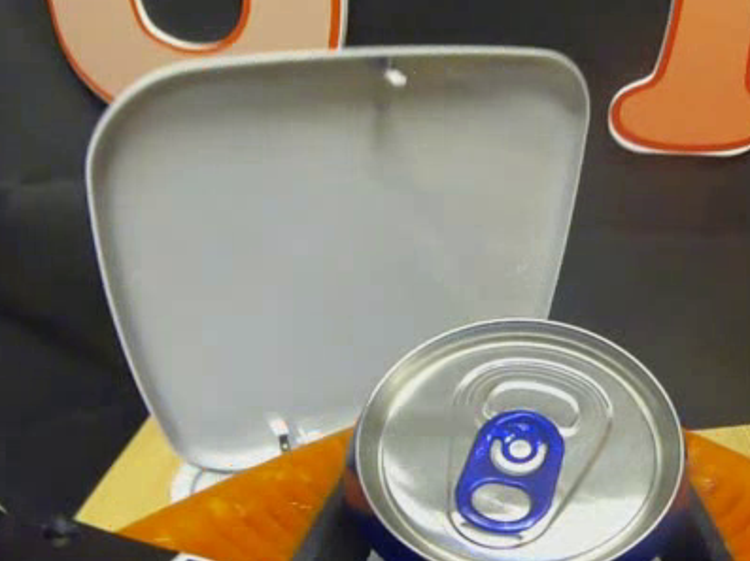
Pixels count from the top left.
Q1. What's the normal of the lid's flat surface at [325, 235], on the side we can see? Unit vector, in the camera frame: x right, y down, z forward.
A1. (0.45, 0.50, -0.74)

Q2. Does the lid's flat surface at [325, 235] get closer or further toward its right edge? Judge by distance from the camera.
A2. further

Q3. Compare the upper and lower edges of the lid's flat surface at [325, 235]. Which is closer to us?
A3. upper

